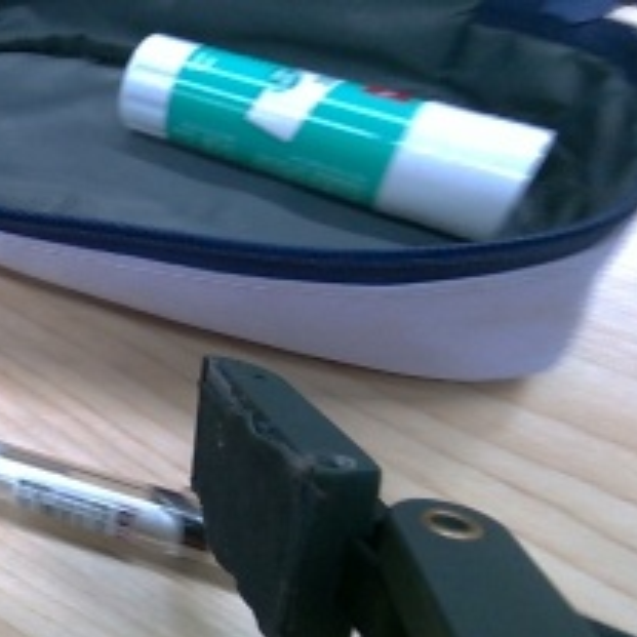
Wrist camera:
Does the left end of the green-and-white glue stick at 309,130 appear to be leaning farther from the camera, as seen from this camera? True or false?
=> true
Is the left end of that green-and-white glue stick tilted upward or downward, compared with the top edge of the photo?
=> up
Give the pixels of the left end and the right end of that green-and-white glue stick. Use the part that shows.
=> 124,70 and 522,199
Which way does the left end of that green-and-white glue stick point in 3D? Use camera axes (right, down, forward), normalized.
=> x=-0.89, y=-0.44, z=0.10
